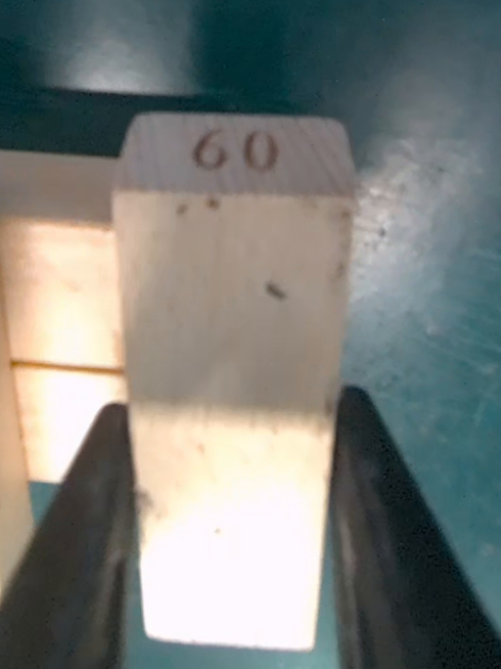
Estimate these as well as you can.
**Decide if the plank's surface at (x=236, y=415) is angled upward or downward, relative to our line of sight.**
Downward

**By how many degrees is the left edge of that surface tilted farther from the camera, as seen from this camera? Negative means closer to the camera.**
3

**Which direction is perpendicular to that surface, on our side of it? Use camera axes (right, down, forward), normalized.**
x=-0.01, y=0.72, z=-0.69

